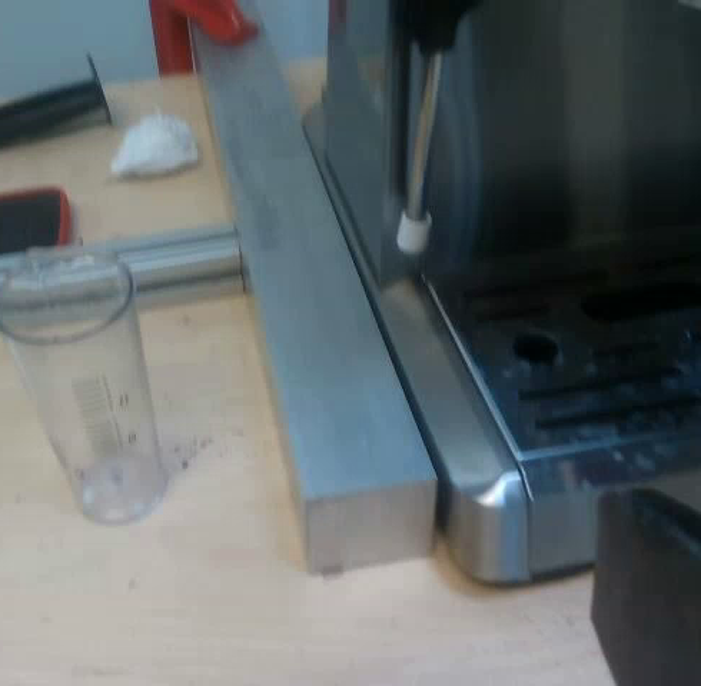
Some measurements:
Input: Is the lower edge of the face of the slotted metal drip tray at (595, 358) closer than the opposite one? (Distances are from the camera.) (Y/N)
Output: Y
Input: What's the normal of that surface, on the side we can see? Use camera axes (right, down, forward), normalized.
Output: (0.00, -0.74, -0.67)
